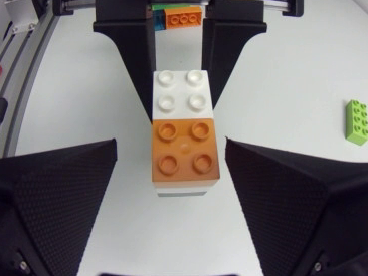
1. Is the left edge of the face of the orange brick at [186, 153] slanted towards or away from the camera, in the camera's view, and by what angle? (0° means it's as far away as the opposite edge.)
4 deg towards.
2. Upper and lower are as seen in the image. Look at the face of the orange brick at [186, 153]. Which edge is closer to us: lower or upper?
Lower.
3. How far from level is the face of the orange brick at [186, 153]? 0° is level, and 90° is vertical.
6 deg.
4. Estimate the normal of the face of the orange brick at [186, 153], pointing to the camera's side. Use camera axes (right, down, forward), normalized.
[0.05, -0.37, -0.93]
